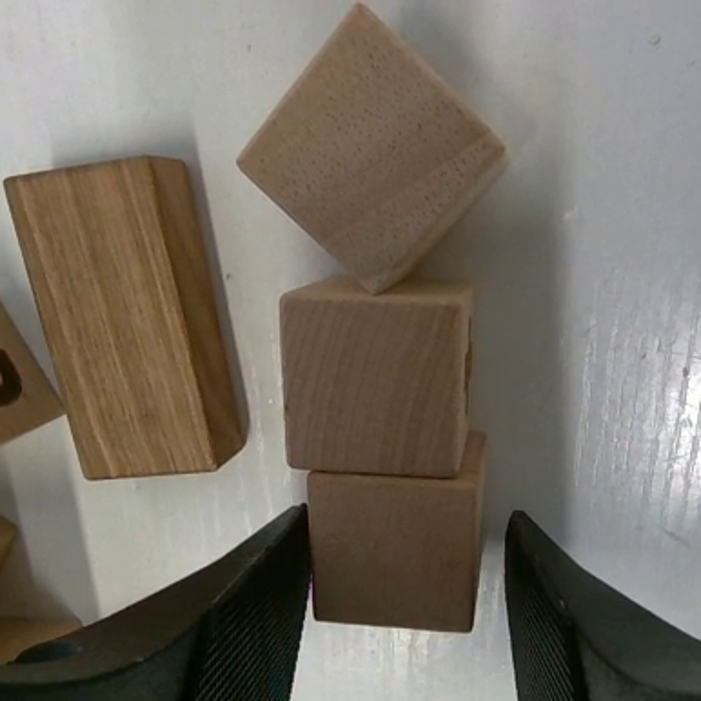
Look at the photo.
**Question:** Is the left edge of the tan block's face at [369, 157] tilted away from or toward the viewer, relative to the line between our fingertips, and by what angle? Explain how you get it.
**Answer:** Normal (right, down, forward): x=-0.22, y=0.18, z=-0.96
Line between the fingertips: x=0.99, y=0.00, z=-0.12
Result: 6° away.

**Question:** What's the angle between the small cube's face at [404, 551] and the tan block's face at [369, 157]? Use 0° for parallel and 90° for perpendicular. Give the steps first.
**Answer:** Normal (right, down, forward): x=-0.24, y=0.21, z=-0.95
Other normal: x=-0.22, y=0.18, z=-0.96
Result: 2°.

